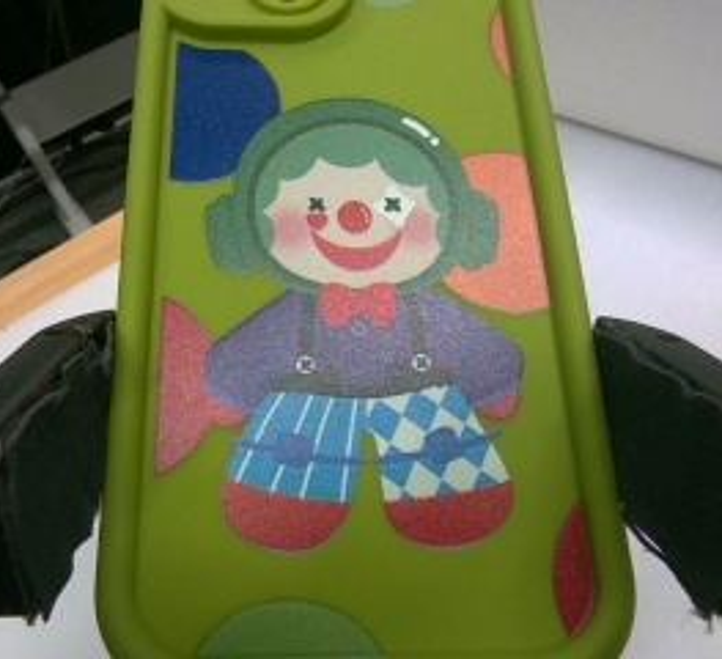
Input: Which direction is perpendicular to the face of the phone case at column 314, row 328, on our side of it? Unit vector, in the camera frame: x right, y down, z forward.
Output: (0.11, -0.30, -0.95)
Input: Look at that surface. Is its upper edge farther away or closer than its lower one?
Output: Farther away
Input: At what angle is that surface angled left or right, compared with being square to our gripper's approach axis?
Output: Right by 1°
